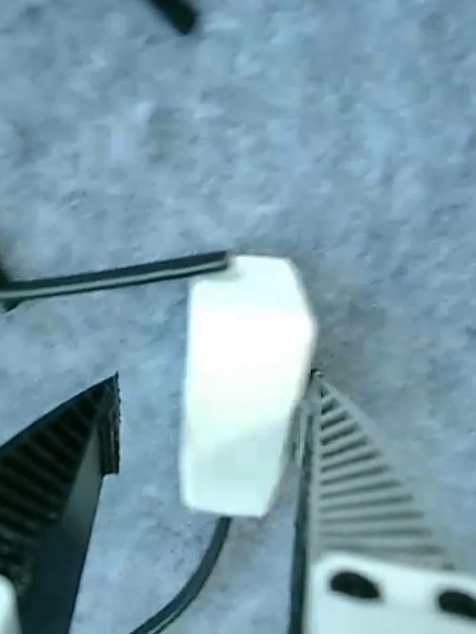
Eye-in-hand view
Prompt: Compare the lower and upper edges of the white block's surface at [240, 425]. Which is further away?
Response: the lower edge

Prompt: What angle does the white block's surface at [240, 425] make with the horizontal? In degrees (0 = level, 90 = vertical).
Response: 6°

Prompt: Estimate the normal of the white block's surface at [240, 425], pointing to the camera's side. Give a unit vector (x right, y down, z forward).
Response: [-0.01, 0.49, -0.87]

